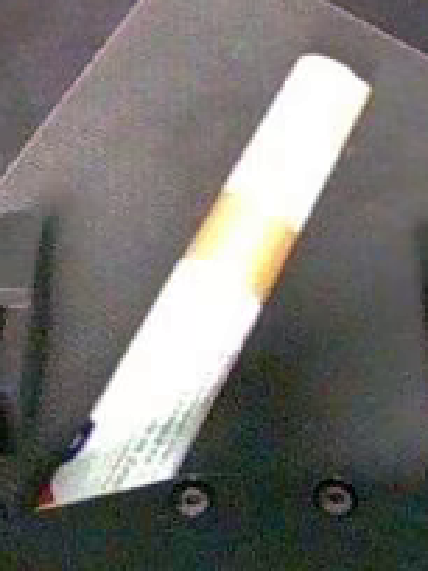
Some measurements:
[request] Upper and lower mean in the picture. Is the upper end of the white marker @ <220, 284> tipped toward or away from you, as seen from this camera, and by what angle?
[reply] Away by 17°.
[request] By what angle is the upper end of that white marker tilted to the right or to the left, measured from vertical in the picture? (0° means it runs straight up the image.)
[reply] Right by 29°.
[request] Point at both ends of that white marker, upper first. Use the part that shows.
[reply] <340, 64> and <85, 530>
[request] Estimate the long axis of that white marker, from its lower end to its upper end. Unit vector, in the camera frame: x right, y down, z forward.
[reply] x=0.48, y=-0.83, z=0.28
